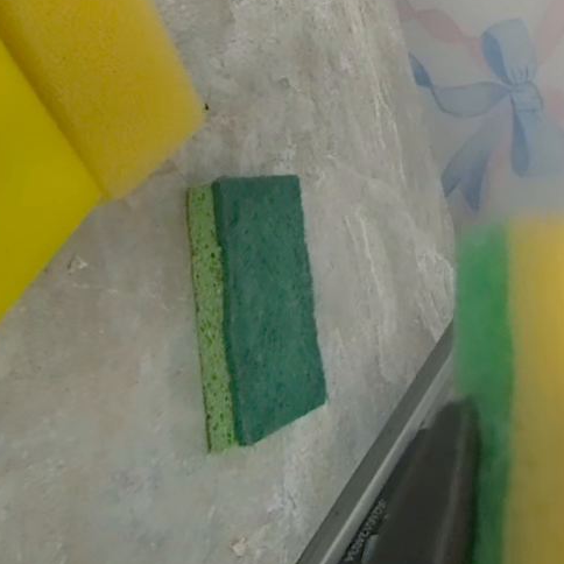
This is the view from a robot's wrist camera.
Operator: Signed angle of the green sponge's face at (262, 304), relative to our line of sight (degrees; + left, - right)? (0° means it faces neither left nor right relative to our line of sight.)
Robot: -54
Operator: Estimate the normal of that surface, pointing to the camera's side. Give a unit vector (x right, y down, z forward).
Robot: (0.81, -0.13, -0.56)
